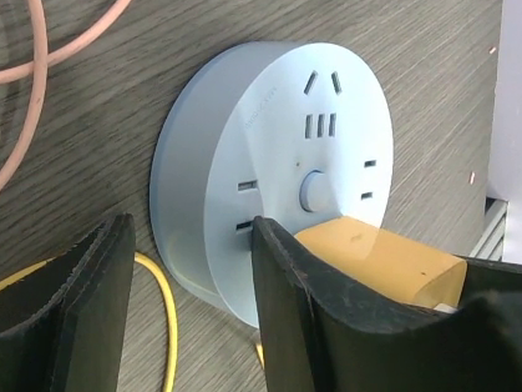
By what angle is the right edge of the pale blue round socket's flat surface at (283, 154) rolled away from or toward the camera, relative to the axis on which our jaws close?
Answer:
Away from the camera by 36°.
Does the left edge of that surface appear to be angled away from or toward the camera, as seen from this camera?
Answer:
Toward the camera.
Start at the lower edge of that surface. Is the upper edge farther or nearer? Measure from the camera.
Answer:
Nearer.
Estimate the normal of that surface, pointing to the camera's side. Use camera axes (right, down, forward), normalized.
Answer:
(0.69, 0.24, -0.68)
